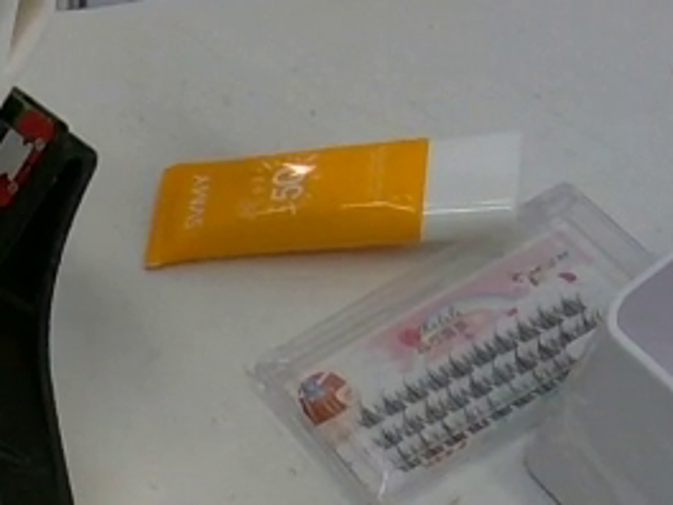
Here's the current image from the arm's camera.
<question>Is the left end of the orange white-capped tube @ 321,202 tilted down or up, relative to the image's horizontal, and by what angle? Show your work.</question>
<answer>Ends: left 145,219; right 520,183
Result: Down by 6 deg.</answer>
